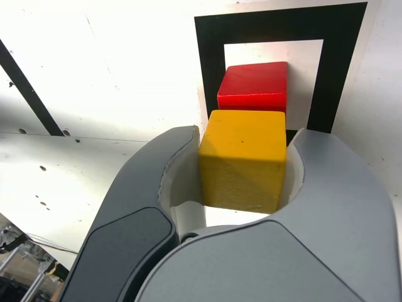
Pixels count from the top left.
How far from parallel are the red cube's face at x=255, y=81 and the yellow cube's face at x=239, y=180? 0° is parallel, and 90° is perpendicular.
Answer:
79 deg
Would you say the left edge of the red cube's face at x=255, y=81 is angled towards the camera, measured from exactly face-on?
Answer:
No
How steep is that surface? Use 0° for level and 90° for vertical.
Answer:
89 deg
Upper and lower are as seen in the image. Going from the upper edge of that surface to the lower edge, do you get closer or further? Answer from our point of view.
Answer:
Closer
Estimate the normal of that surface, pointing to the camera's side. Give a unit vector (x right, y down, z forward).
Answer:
(-0.20, -0.74, -0.64)
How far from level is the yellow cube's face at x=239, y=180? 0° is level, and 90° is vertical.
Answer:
12 deg
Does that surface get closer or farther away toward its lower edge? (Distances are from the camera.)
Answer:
Farther away
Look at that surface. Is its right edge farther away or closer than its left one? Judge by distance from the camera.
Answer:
Closer
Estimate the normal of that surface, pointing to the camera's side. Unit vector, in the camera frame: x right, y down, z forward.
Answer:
(-0.26, 0.51, -0.82)
